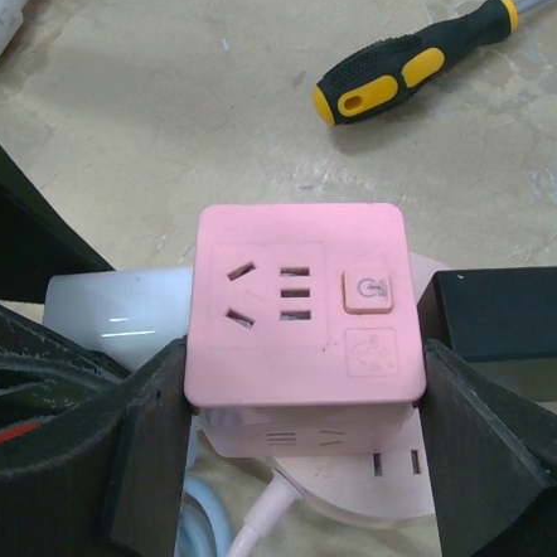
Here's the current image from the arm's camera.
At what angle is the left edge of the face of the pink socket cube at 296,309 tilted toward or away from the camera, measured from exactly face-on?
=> away by 2°
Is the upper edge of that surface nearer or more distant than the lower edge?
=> more distant
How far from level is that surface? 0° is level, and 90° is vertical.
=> 20°
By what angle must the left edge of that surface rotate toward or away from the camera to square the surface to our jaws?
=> 0°
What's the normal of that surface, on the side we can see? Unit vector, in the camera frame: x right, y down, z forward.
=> (-0.05, -0.47, -0.88)
